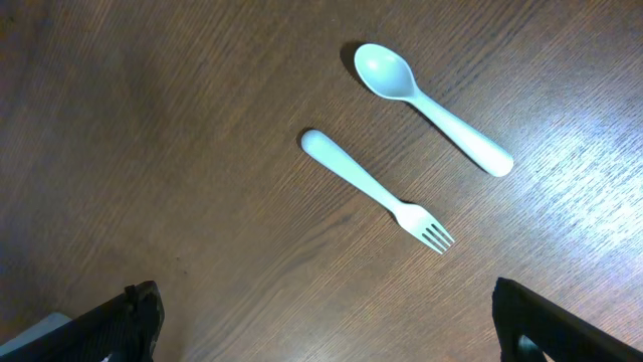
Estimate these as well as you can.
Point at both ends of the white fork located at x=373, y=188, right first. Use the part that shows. x=449, y=246 and x=303, y=134
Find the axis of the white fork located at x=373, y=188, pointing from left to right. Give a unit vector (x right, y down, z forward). x=0.79, y=0.60, z=0.12
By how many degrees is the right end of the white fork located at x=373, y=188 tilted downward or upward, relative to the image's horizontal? downward by 38°
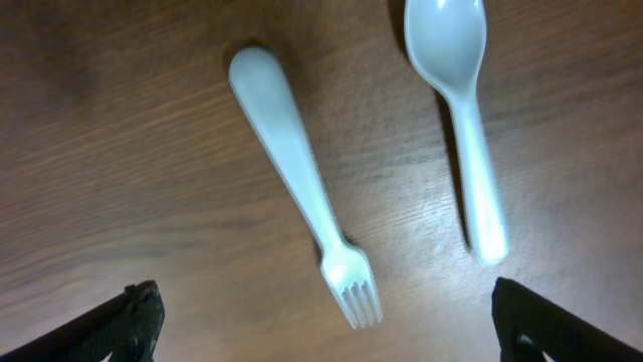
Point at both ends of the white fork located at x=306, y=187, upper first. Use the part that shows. x=242, y=49 and x=371, y=325
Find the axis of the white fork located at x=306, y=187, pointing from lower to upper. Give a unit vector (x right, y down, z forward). x=-0.36, y=-0.82, z=-0.44
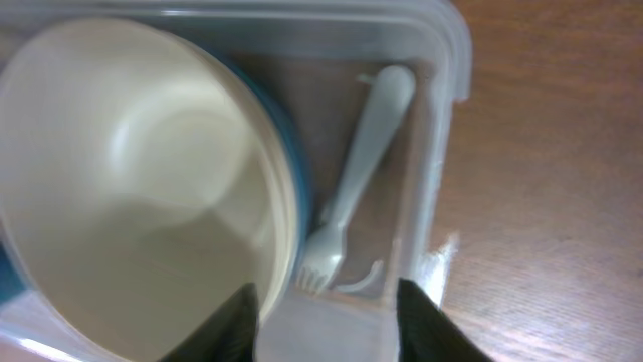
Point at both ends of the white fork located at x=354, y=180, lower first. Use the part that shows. x=308, y=292 and x=401, y=66
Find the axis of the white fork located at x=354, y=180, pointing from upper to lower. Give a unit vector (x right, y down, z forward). x=-0.33, y=0.88, z=0.33
